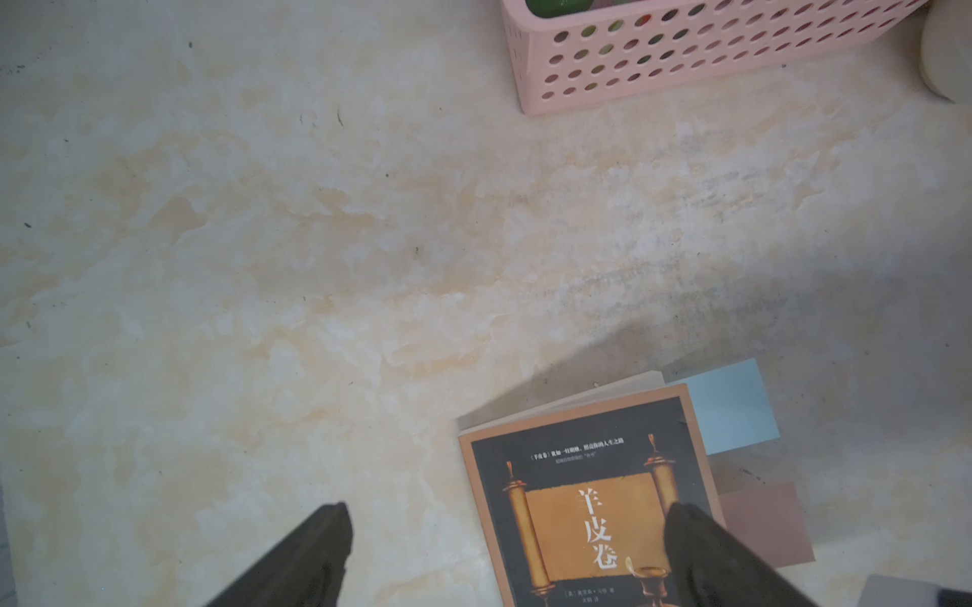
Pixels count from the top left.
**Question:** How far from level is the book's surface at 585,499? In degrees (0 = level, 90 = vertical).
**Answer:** 13 degrees.

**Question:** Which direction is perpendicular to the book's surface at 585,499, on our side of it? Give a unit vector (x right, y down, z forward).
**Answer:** [-0.21, 0.06, -0.98]

